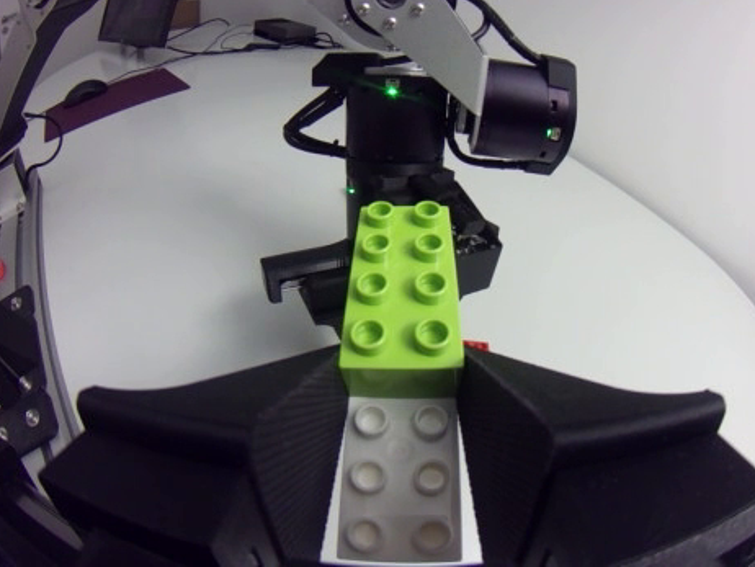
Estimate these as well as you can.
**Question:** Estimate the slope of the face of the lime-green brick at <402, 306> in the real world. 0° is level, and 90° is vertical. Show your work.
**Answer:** Normal (right, down, forward): (-0.08, -0.63, -0.77)
Up: (0.13, -0.66, -0.74)
Result: 13 deg.

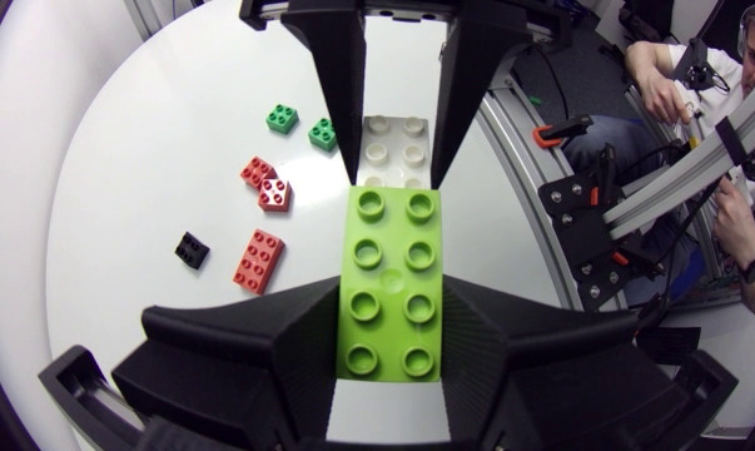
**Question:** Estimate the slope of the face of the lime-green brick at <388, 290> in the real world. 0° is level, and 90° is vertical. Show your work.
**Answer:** Normal (right, down, forward): (-0.01, -0.31, -0.95)
Up: (0.03, -0.33, -0.94)
Result: 2 deg.

